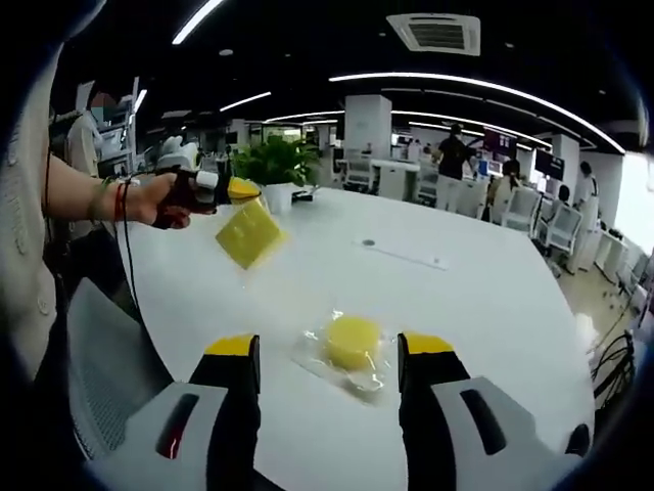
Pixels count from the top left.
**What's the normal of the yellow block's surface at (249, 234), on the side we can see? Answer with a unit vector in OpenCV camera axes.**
(0.10, -0.11, -0.99)

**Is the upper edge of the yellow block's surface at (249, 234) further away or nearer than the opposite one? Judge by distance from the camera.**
Further away

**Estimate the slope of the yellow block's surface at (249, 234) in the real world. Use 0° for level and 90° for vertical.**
56 deg

